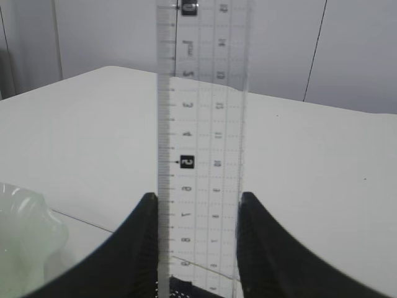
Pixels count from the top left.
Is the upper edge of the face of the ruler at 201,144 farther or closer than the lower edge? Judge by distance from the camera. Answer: Closer
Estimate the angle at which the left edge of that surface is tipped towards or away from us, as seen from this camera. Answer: 2° towards
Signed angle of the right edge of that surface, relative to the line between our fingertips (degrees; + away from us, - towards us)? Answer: 0
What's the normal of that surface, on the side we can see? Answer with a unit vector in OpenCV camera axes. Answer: (0.02, 0.28, -0.96)
